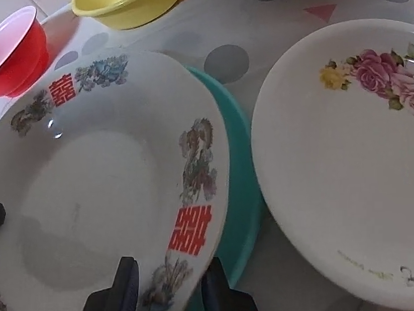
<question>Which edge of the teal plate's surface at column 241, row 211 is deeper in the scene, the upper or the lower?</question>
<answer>The upper edge.</answer>
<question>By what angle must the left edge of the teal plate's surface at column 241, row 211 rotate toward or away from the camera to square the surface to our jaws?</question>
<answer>Turn it 34 degrees toward the camera.</answer>
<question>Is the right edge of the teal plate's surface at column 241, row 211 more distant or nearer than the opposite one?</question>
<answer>Nearer.</answer>
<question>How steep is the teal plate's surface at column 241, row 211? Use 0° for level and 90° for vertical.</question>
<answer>10 degrees.</answer>
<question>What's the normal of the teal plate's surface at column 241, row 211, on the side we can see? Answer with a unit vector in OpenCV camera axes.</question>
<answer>[-0.45, -0.41, -0.79]</answer>
